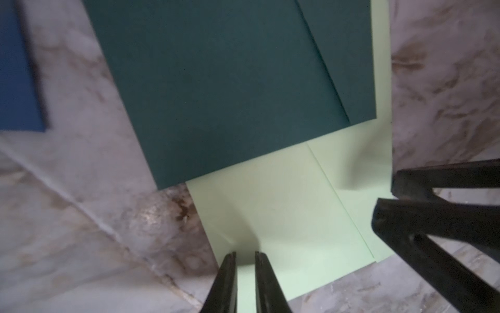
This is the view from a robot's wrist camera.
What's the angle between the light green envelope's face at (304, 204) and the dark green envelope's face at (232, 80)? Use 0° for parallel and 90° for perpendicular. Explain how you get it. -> Normal (right, down, forward): x=0.19, y=0.21, z=-0.96
Other normal: x=0.20, y=0.21, z=-0.96
Result: 1°.
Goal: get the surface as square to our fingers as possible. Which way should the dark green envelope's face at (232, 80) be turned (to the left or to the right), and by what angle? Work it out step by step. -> Normal (right, down, forward): x=0.20, y=0.21, z=-0.96
Fingers: x=-0.02, y=-0.43, z=0.90
Result: Turn it 11° to the left.
